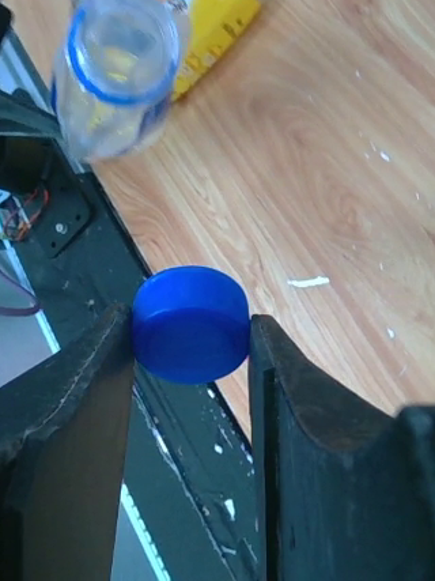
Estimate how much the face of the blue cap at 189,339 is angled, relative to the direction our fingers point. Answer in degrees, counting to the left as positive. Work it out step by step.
Normal (right, down, forward): [0.01, 0.60, -0.80]
Fingers: [0.00, -0.81, 0.59]
Result: -1

